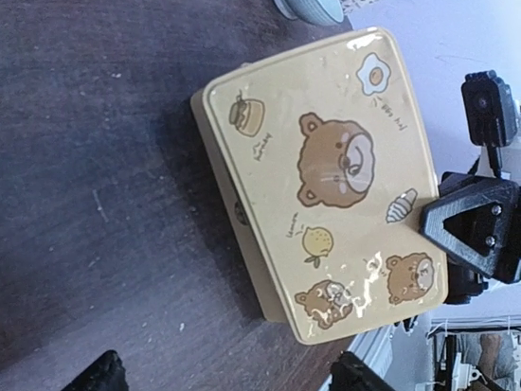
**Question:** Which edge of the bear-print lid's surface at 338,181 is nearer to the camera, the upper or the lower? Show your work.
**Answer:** Normal (right, down, forward): [0.00, 0.22, -0.97]
Result: the upper edge

